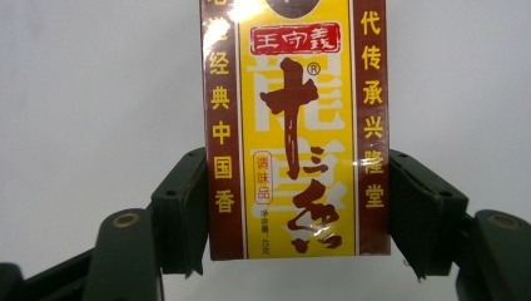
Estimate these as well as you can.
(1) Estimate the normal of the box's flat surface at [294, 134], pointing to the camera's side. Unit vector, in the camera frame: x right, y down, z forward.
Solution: x=-0.03, y=0.05, z=-1.00
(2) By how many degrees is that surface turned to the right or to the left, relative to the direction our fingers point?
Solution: To the left by 1 degree
